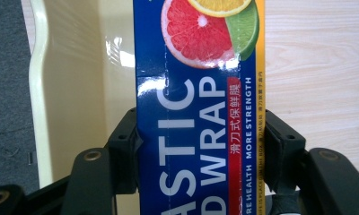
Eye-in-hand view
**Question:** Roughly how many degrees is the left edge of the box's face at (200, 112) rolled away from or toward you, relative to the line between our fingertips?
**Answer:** 0°

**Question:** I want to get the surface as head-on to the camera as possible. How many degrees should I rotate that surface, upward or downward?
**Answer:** turn it upward by 3°

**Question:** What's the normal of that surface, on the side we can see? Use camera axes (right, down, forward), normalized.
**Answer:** (0.01, 0.02, -1.00)

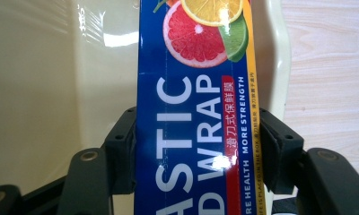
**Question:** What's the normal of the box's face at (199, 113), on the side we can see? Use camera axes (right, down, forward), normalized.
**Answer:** (0.03, -0.12, -0.99)

